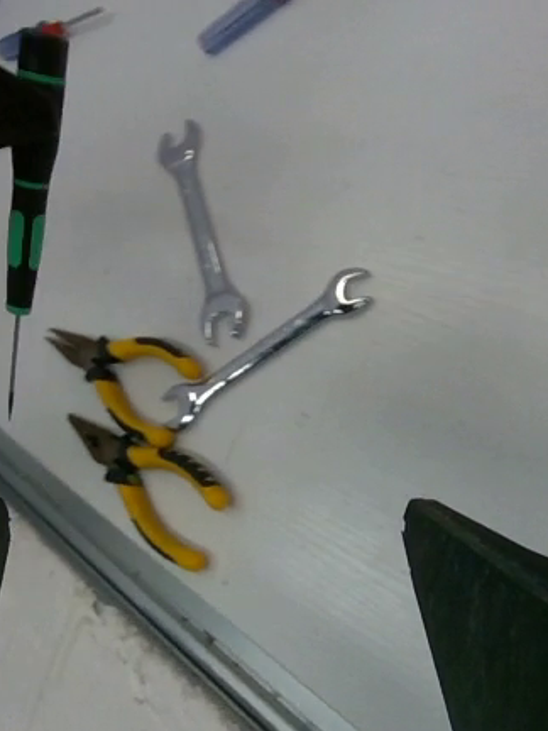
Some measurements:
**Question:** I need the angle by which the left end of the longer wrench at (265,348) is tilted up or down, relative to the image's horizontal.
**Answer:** 34 degrees down.

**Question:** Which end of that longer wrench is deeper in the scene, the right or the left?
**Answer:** Left.

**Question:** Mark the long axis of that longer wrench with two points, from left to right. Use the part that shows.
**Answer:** (162,417) and (371,277)

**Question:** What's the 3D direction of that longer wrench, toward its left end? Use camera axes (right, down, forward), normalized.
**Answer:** [-0.77, 0.50, 0.40]

